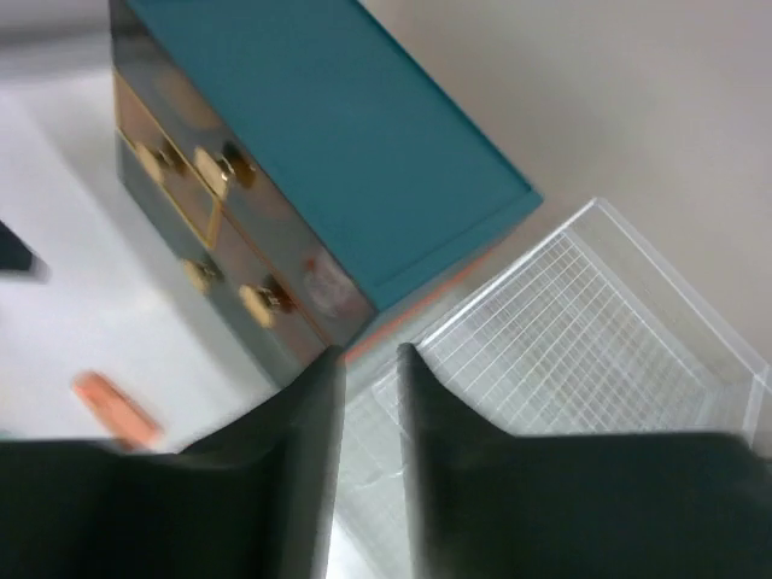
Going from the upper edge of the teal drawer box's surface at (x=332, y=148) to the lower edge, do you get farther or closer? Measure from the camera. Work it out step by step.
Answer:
Normal (right, down, forward): (0.40, -0.49, -0.78)
Result: closer
